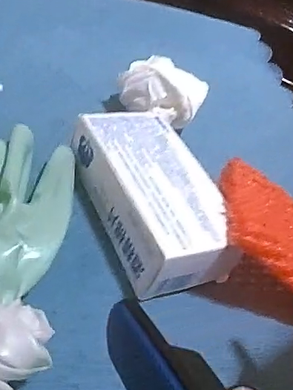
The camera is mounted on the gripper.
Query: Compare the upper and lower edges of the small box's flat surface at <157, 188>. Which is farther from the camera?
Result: the upper edge
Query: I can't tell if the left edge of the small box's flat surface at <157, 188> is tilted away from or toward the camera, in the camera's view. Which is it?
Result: toward the camera
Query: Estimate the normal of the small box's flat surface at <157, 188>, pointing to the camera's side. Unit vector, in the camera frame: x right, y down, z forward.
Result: [0.32, -0.71, -0.63]
